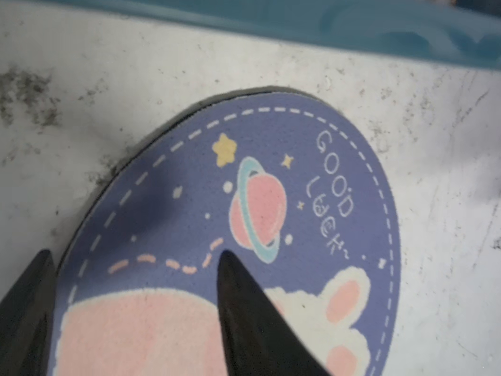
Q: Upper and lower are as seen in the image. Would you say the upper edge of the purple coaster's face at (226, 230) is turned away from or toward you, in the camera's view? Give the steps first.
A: Normal (right, down, forward): [0.62, 0.29, -0.72]
Result: toward
